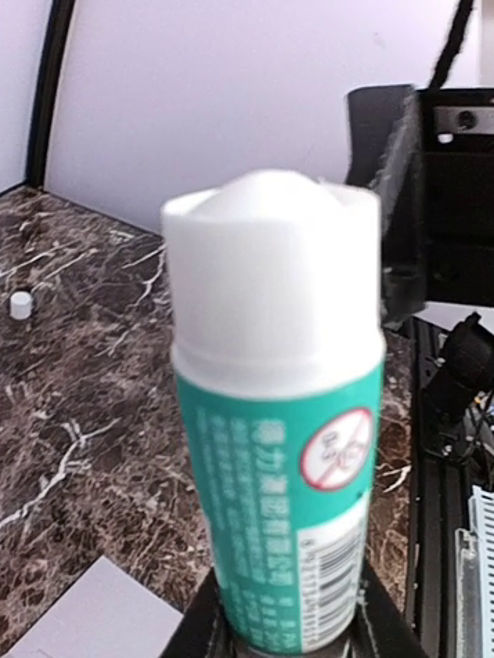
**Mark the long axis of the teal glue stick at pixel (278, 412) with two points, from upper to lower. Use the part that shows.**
(263, 171) and (294, 653)

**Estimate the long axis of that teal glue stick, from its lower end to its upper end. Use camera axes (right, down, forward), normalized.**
[-0.08, -0.92, -0.39]

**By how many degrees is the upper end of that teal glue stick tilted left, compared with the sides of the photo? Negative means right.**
4

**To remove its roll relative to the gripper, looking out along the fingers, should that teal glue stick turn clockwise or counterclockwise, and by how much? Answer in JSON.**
{"turn": "clockwise", "degrees": 2}

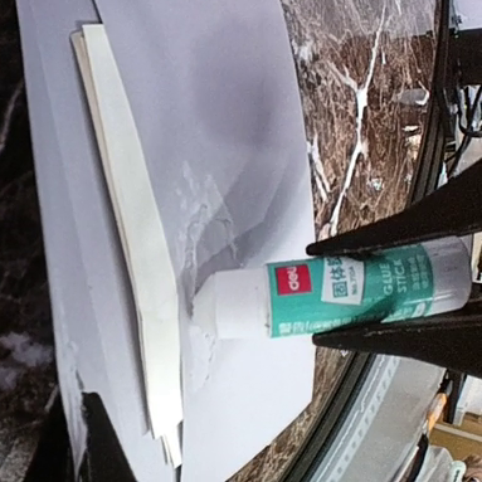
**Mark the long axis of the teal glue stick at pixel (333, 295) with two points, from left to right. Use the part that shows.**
(193, 308) and (472, 272)

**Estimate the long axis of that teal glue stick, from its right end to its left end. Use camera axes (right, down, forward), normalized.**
[-1.00, 0.09, 0.00]

